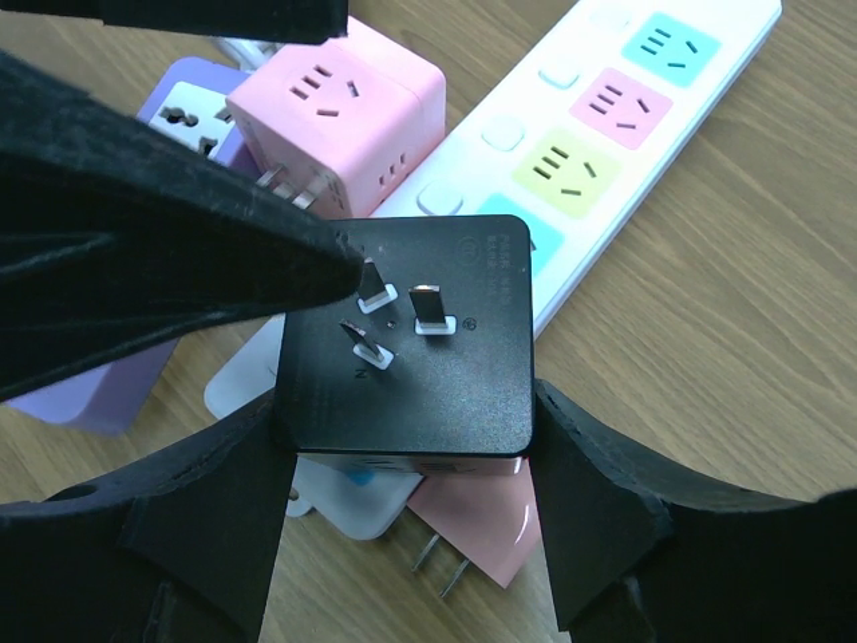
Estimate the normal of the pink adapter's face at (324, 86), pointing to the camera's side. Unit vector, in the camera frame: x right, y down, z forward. (-0.01, -0.33, -0.94)
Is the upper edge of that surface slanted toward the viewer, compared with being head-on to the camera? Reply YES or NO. NO
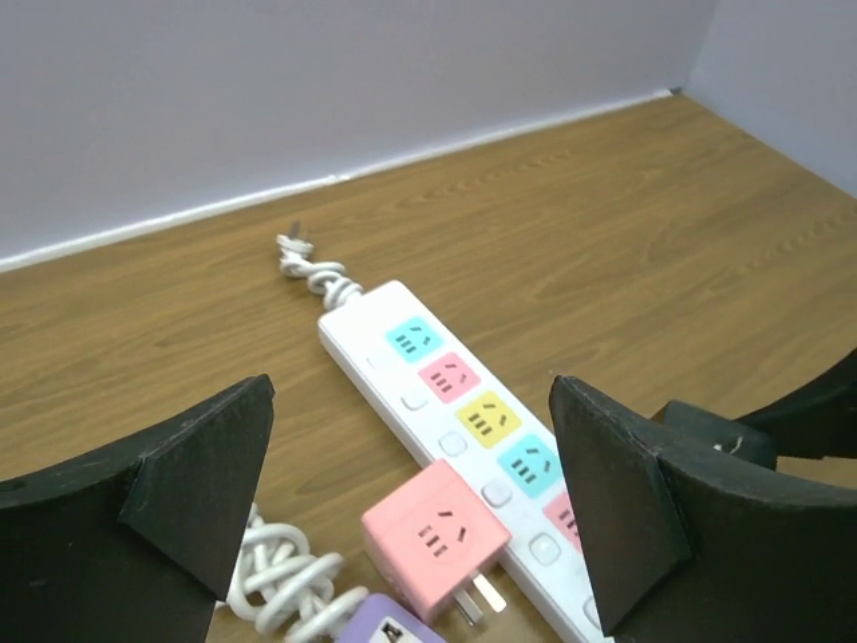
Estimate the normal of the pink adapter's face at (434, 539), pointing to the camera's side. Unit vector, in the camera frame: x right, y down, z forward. (0.06, -0.65, -0.76)
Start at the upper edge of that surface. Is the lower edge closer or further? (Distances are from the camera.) Closer
